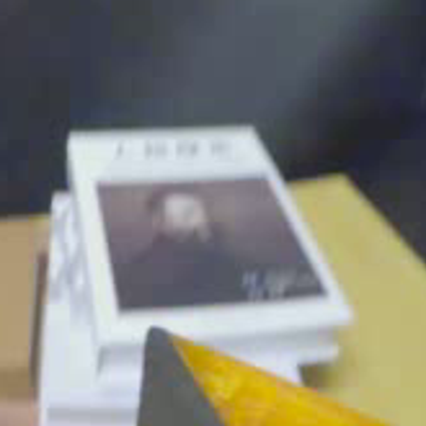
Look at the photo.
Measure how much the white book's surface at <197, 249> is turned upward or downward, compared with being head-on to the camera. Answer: Up by 52°
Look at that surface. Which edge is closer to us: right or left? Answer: Left
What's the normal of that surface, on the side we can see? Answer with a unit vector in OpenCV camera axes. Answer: x=0.09, y=-0.82, z=-0.57
